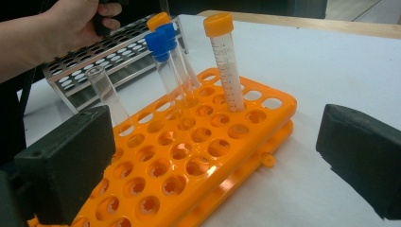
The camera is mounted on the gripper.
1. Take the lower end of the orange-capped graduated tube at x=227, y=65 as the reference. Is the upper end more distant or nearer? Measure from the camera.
Nearer.
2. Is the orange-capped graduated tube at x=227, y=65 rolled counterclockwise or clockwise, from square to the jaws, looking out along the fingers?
Counterclockwise.
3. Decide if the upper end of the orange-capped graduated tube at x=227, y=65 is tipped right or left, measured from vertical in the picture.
Left.
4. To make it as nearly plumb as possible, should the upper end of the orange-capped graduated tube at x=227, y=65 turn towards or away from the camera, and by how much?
Turn it 2 deg towards the camera.
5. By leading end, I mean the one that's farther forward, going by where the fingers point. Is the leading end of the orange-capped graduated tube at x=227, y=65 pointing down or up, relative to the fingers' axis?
Down.
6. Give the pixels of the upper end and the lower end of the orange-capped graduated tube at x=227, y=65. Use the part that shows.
x=215, y=15 and x=237, y=111
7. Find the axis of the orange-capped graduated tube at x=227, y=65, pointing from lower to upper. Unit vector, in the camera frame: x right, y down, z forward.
[-0.28, -0.75, -0.60]
